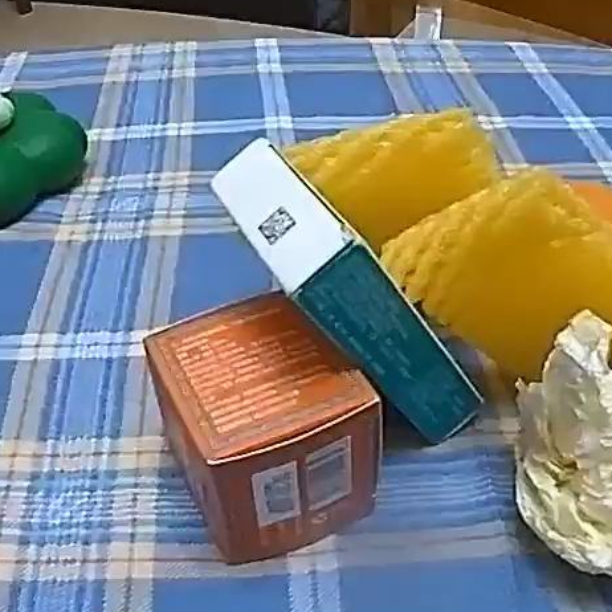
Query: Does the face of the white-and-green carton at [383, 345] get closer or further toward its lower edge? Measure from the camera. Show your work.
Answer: Normal (right, down, forward): (0.41, 0.62, -0.67)
Result: Further
